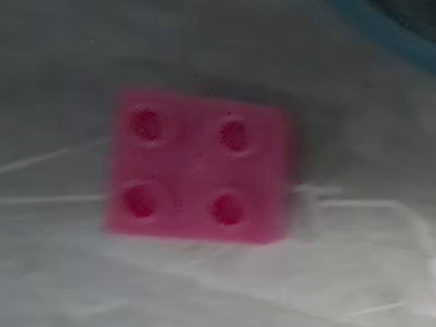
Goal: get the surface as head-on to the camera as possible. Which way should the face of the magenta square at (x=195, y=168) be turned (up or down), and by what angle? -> Turn it down by 1 degree
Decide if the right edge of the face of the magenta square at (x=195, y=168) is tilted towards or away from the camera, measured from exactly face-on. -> Towards
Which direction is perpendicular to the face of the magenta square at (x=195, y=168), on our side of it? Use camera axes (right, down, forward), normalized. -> x=-0.31, y=-0.02, z=-0.95
